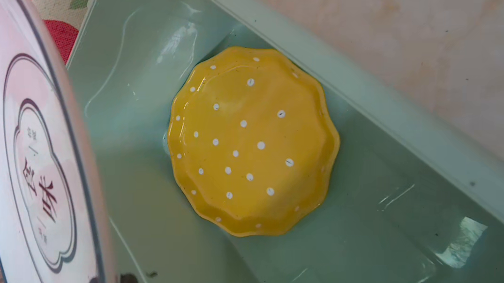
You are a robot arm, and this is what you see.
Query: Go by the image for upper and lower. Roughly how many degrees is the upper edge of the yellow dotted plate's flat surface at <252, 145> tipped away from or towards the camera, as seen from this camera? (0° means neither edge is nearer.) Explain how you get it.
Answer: Normal (right, down, forward): (-0.47, 0.04, -0.88)
Result: Towards by 3 degrees.
